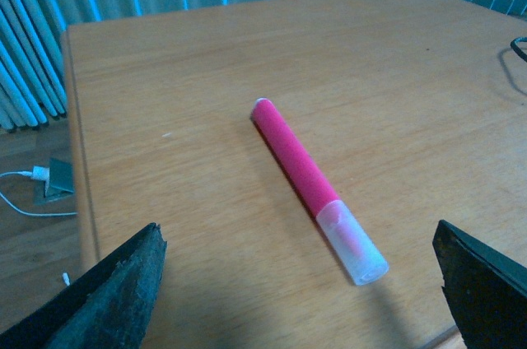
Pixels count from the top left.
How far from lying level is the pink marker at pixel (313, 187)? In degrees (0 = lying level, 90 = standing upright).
1°
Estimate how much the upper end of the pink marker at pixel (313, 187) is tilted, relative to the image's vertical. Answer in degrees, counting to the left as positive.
34
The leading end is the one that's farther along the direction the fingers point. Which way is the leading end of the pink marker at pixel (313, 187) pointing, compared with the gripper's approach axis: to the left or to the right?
Left
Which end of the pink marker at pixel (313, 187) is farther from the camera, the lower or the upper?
Upper
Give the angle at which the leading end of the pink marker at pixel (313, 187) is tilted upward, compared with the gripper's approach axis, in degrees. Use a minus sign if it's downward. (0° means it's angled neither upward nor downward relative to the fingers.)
14
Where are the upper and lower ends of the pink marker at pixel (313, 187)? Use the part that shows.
(255, 101) and (374, 280)
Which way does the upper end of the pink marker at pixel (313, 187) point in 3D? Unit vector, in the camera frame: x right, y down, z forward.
(-0.36, -0.66, 0.66)
